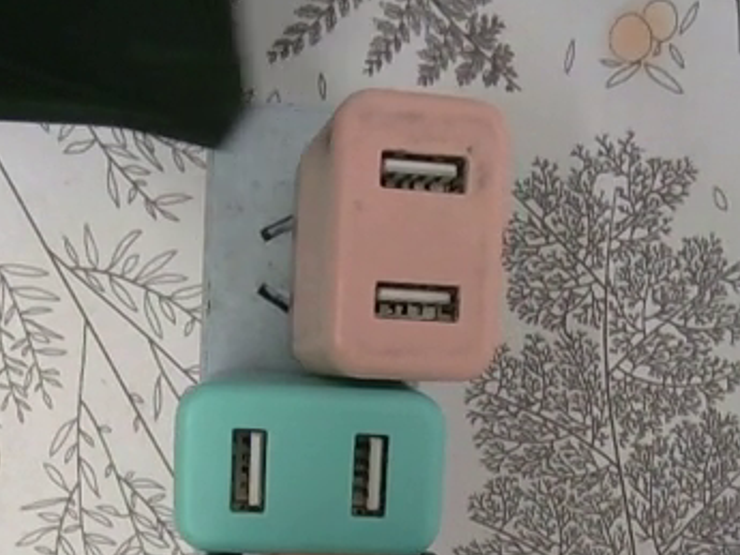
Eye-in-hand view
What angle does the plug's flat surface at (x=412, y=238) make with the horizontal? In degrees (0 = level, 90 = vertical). 4°
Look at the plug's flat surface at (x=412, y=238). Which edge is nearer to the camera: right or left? the left edge
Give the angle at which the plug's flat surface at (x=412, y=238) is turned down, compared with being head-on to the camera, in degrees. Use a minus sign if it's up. -6
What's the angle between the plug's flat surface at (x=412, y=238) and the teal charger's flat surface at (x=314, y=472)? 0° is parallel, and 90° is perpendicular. 4°
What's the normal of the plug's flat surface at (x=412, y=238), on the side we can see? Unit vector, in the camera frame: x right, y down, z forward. (0.14, -0.06, -0.99)
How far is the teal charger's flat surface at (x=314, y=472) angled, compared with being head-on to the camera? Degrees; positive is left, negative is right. -2
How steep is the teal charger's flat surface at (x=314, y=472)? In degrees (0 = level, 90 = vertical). 6°
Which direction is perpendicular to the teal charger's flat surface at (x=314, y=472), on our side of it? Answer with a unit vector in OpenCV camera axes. (0.11, -0.13, -0.99)
